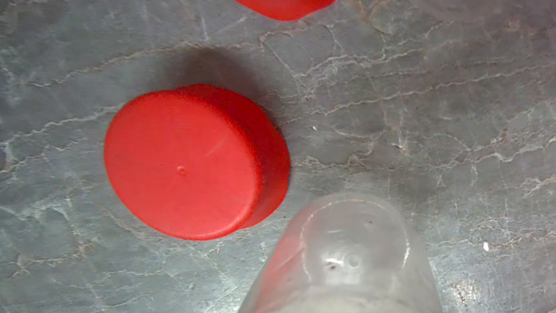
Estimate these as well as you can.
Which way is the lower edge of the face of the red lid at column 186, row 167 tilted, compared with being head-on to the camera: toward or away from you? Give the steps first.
Normal (right, down, forward): (-0.33, 0.13, -0.94)
Result: Away.
